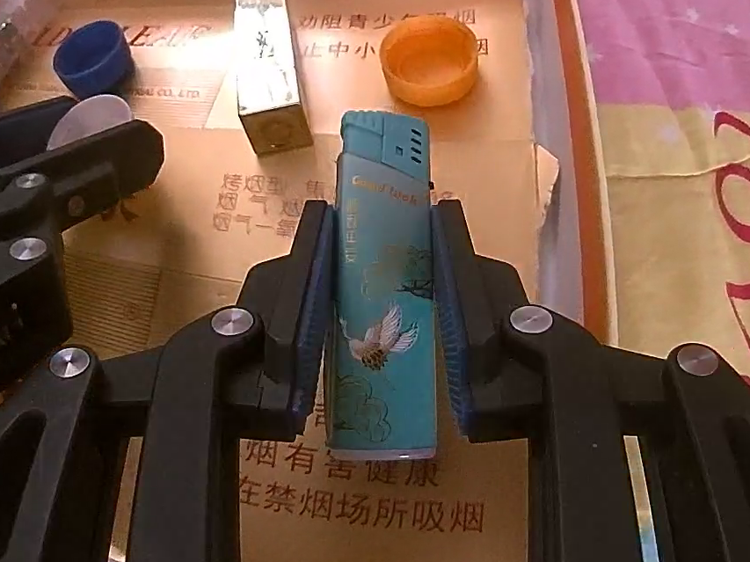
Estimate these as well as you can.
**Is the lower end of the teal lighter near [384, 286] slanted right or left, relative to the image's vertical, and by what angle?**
Right by 1°.

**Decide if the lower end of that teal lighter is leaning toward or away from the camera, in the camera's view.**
Toward.

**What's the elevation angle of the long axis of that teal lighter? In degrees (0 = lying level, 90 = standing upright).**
7°.

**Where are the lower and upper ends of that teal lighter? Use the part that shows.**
[387, 459] and [380, 110]

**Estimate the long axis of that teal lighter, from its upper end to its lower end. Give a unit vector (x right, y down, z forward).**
[0.01, 0.98, -0.21]

